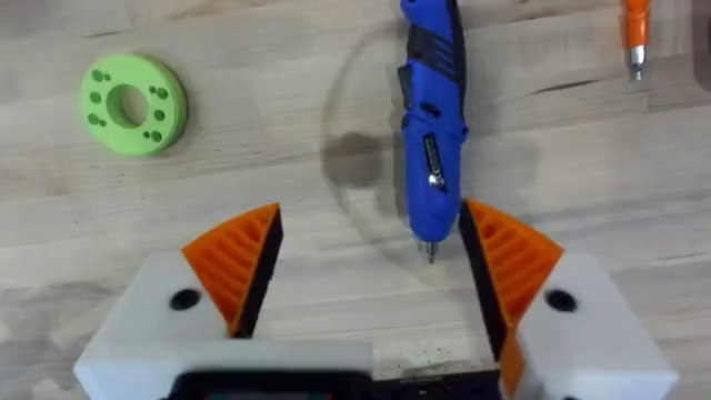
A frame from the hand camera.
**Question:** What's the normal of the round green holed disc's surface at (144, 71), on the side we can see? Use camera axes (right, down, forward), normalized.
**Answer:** (-0.06, 0.27, -0.96)

